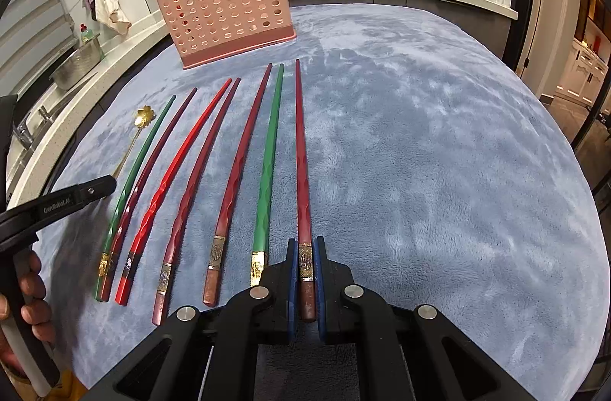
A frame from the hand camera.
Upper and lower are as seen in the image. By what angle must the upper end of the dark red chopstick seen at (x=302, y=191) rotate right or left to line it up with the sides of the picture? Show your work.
Ends: upper (x=297, y=59); lower (x=308, y=322)
Result: Turn it right by 2°

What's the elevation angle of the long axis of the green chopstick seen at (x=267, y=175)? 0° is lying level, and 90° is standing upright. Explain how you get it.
Ends: lower (x=258, y=287); upper (x=282, y=64)
Axis, upper to lower (right, down, forward): x=0.01, y=0.85, z=-0.52
Up: x=-0.16, y=-0.50, z=-0.85
Result: 0°

